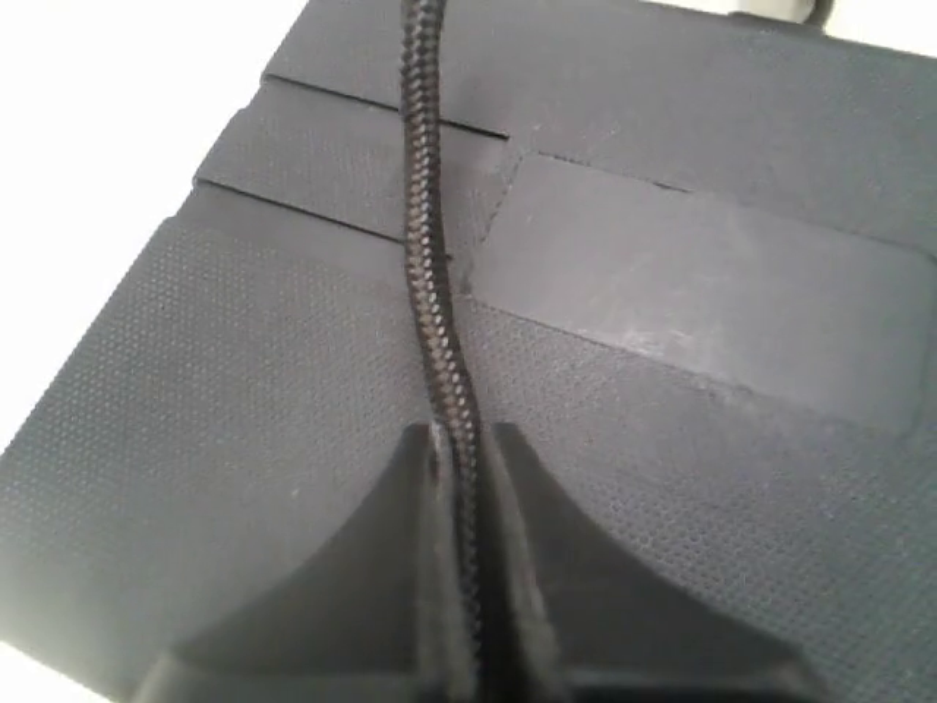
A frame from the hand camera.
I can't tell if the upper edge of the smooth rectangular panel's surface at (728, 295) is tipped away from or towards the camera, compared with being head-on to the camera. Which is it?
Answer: Away.
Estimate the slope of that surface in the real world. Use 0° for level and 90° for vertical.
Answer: 1 degree.
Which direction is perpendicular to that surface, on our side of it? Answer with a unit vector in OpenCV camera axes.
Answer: (-0.11, -0.39, -0.91)
